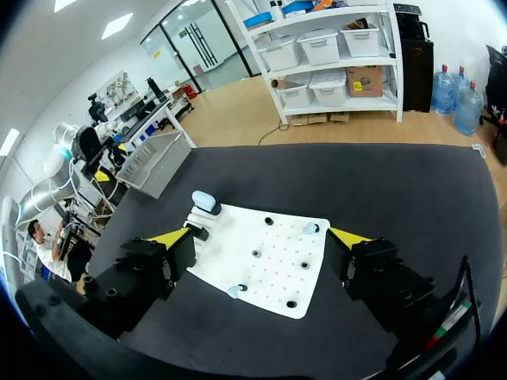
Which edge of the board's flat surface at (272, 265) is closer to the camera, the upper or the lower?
Lower
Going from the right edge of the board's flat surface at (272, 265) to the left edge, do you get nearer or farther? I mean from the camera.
Farther
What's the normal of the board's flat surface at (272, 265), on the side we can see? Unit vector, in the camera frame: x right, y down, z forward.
x=-0.41, y=-0.56, z=-0.72
